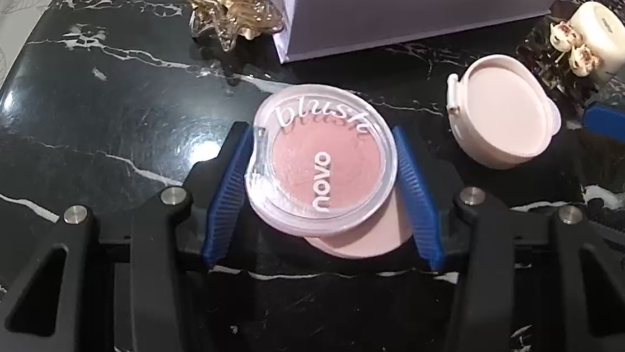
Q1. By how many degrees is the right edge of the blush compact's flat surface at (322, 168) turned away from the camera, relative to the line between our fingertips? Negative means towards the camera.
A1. 7

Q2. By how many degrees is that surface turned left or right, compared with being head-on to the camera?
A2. right by 8°

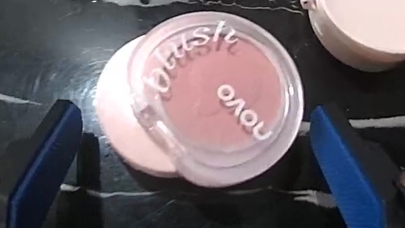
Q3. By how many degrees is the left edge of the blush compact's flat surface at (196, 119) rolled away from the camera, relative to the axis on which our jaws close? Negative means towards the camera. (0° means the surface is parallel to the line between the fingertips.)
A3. -4

